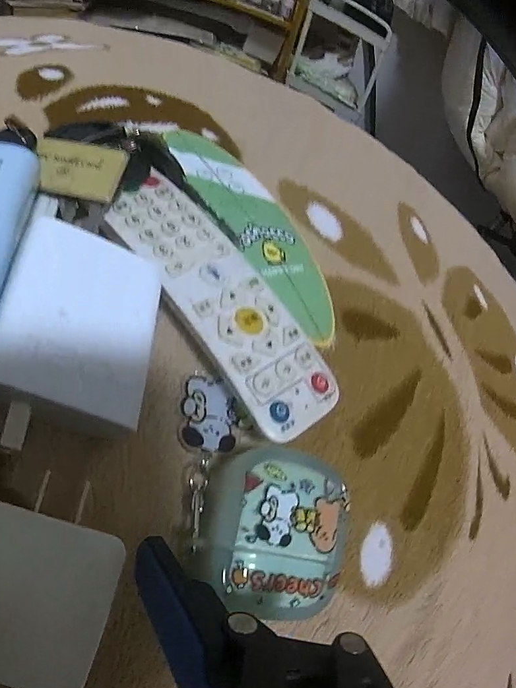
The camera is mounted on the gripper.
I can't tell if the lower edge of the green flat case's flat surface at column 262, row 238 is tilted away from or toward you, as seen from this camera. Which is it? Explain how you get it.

Normal (right, down, forward): [0.43, -0.46, -0.77]
Result: toward

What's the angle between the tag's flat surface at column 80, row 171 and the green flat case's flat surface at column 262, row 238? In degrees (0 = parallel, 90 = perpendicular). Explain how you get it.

Normal (right, down, forward): [0.31, -0.25, -0.92]
Other normal: [0.43, -0.46, -0.77]
Result: 17 degrees

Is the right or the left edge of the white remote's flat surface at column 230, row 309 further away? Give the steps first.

Normal (right, down, forward): [0.38, -0.45, -0.81]
Result: right

